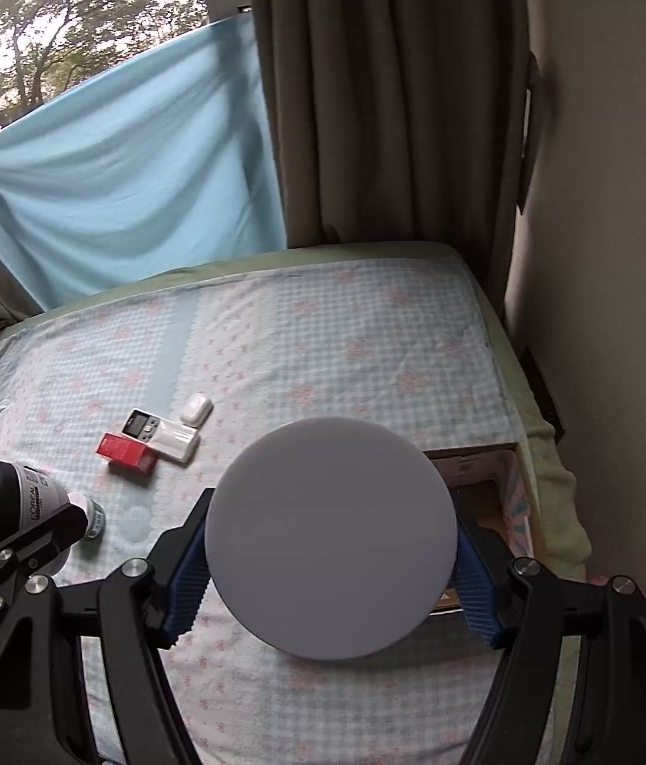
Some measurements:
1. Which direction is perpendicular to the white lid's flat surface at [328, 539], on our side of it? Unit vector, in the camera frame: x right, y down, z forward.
[0.00, -0.44, -0.90]
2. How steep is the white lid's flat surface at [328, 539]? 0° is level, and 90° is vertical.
12°.
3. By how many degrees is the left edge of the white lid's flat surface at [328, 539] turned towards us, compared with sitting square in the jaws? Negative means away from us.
0
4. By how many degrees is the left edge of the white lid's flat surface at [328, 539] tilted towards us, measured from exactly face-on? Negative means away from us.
1
